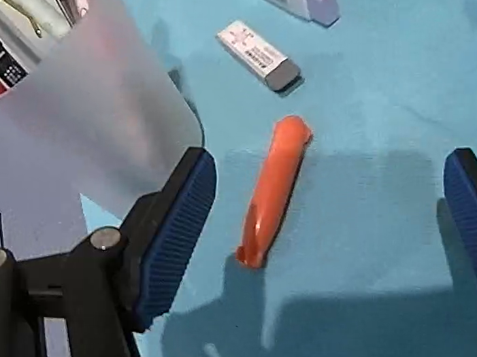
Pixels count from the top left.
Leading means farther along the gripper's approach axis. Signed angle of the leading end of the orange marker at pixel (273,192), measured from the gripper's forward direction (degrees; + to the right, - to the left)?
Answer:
18
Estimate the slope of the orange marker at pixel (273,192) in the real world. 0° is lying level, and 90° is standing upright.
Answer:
1 degree.
